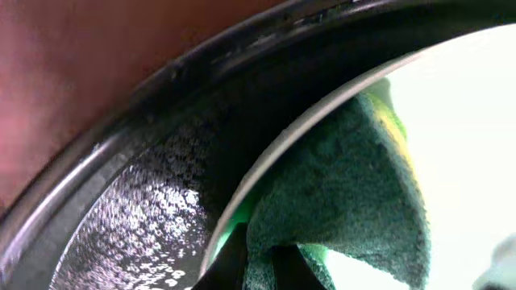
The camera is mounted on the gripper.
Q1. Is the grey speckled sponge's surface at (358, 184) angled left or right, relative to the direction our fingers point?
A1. Right

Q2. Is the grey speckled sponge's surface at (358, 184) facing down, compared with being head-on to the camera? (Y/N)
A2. Y

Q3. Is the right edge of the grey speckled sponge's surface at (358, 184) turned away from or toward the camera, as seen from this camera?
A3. Away from the camera

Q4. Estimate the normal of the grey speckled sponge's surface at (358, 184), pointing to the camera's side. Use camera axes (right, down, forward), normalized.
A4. (0.14, 0.16, -0.98)

